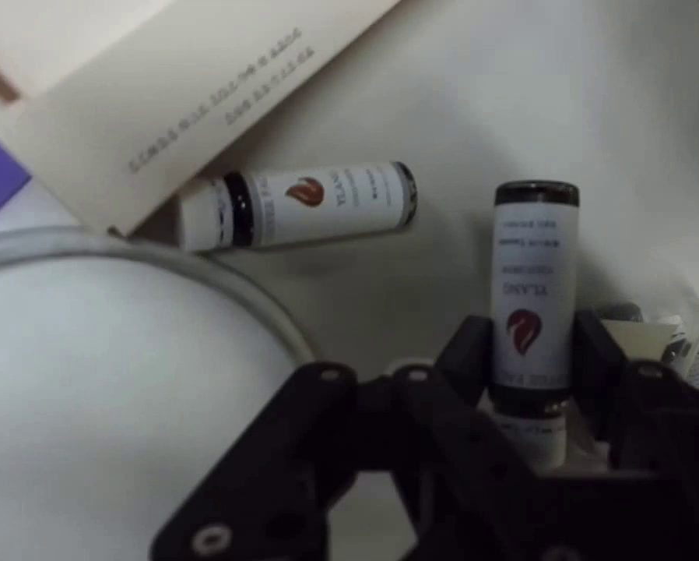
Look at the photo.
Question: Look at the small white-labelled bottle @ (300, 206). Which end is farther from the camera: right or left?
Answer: right

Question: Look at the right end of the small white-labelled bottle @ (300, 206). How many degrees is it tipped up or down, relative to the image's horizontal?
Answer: up by 6 degrees

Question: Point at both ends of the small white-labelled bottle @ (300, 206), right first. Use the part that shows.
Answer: (417, 193) and (173, 220)

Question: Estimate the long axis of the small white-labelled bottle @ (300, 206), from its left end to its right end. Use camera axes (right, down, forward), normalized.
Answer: (0.91, -0.17, 0.38)

